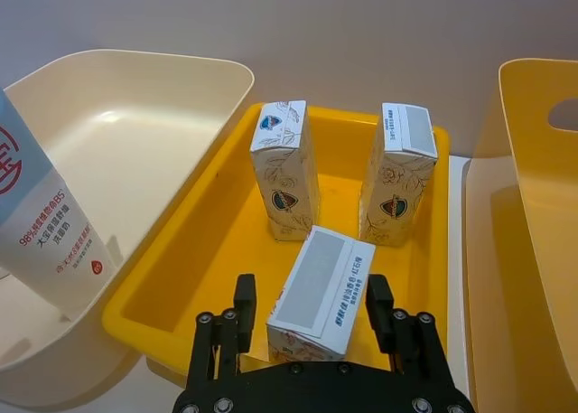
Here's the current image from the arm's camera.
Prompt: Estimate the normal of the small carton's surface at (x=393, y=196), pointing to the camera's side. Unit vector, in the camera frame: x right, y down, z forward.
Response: x=-0.20, y=0.70, z=-0.68

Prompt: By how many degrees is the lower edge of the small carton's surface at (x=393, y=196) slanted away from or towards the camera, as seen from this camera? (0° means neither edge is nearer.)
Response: Away from the camera by 43 degrees.

